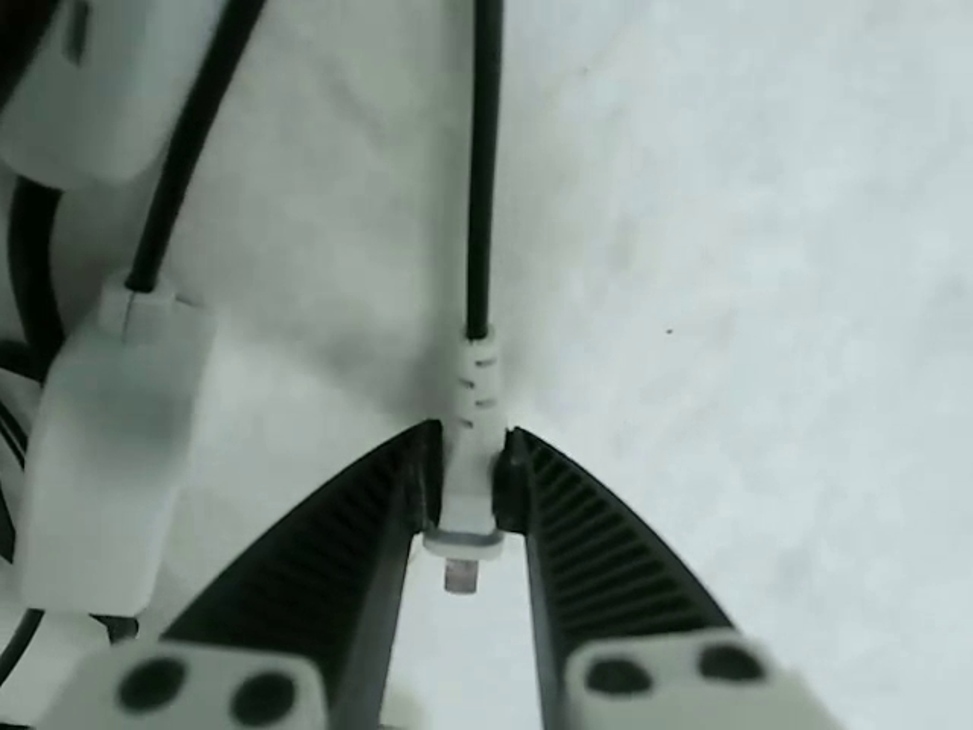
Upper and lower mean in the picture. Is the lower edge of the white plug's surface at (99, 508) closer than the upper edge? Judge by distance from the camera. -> nope
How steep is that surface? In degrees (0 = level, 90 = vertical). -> 21°
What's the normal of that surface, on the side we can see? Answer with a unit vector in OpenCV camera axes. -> (0.26, 0.43, -0.87)
